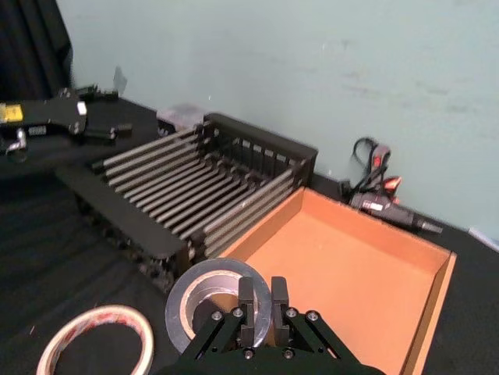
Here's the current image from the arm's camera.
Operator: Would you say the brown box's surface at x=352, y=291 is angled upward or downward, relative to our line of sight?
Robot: Upward
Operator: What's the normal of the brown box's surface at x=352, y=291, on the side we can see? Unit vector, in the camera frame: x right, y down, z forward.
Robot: (0.04, -0.83, -0.56)
